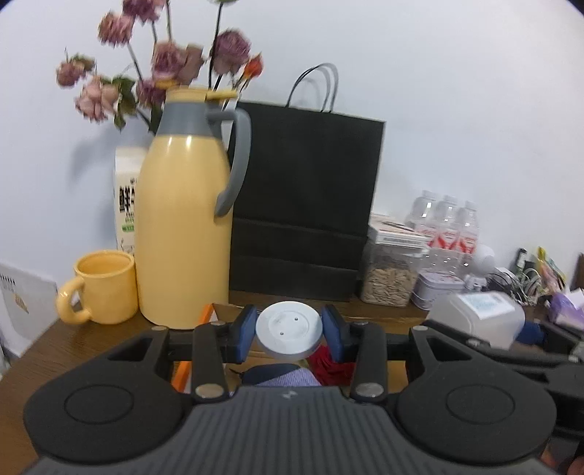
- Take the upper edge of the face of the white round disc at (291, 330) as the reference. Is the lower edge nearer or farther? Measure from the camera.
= nearer
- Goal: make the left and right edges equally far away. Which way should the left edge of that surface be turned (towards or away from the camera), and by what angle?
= turn it 1 degree towards the camera
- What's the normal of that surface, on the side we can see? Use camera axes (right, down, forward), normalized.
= [-0.02, -0.76, -0.65]
